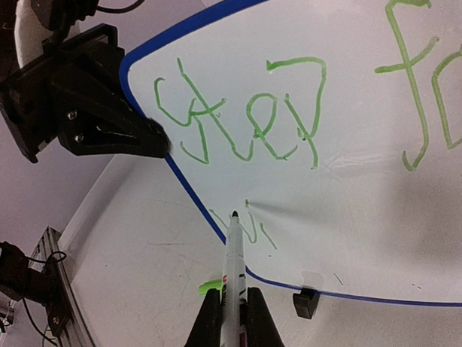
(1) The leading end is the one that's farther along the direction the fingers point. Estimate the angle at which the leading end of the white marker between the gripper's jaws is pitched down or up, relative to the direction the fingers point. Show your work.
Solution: Ends: upper (235, 211); lower (233, 346)
Axis, lower to upper (right, down, forward): (0.02, -0.44, 0.90)
Fingers: (0.01, -0.47, 0.88)
Result: 2 deg down.
